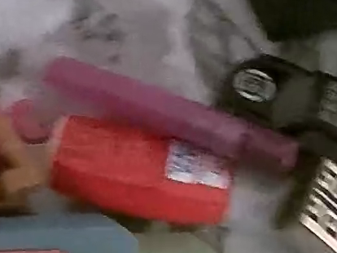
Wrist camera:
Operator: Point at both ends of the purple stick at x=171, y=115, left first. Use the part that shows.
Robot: x=44, y=72 and x=295, y=163
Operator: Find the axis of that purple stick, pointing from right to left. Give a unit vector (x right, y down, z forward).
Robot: x=-0.91, y=-0.32, z=0.24
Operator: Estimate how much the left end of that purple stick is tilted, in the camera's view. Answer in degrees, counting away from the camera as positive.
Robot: 15
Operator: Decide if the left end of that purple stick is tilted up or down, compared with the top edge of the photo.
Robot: Up.
